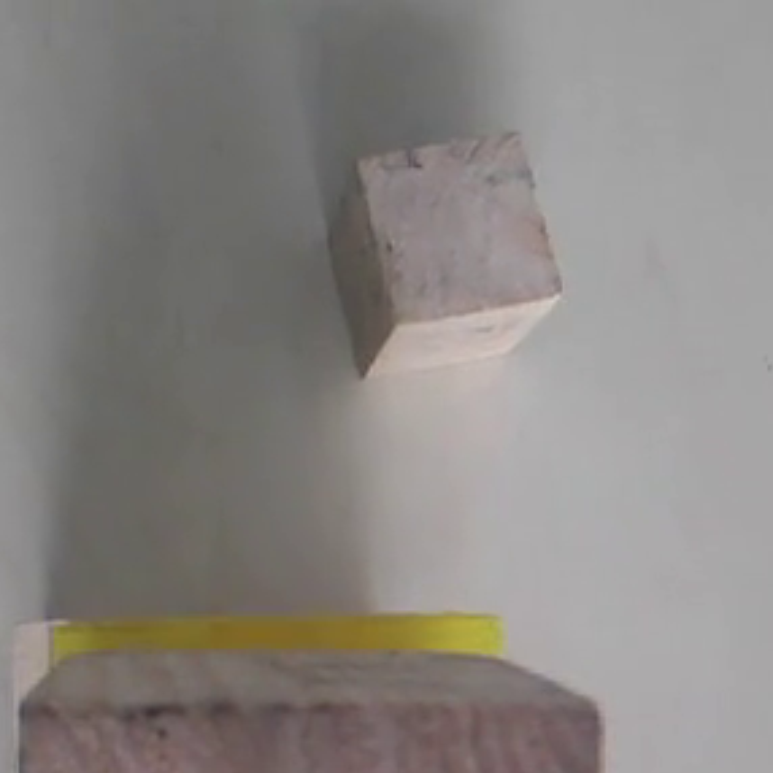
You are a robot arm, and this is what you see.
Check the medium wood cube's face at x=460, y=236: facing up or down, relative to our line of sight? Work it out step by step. Normal (right, down, forward): [0.18, -0.30, -0.94]
Result: up
